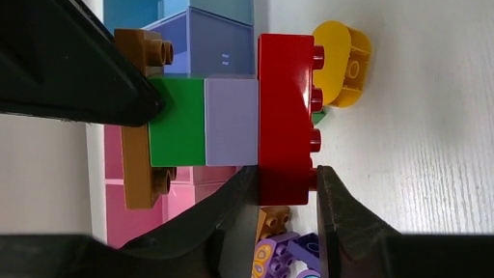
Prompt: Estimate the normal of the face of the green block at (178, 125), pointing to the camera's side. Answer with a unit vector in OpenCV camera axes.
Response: [0.00, 0.20, -0.98]

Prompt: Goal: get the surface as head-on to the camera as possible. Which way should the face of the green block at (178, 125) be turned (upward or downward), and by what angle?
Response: Turn it 10 degrees upward.

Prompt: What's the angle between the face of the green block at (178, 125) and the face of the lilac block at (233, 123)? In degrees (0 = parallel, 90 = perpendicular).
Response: 1 degree.

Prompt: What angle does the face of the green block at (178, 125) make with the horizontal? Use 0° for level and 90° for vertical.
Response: 48 degrees.

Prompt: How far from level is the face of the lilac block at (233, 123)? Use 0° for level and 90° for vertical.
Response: 47 degrees.

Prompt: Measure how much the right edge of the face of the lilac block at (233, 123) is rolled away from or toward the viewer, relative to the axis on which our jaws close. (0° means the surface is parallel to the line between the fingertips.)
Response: 8 degrees away from the viewer.

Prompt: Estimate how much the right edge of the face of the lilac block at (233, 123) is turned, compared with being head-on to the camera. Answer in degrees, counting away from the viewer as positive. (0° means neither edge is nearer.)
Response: -3

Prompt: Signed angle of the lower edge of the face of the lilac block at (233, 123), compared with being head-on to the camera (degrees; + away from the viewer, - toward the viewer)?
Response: 10

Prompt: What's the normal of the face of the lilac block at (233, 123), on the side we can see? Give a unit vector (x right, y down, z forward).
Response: [-0.02, 0.21, -0.98]

